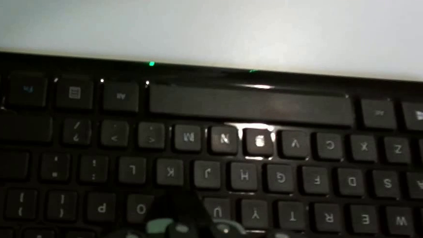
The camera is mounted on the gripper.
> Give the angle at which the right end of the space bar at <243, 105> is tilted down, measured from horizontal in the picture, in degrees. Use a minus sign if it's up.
4
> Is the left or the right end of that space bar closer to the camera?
the left end
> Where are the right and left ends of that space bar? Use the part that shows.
<356, 114> and <148, 98>
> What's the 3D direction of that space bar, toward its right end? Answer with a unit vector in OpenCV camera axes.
x=0.95, y=0.09, z=0.31
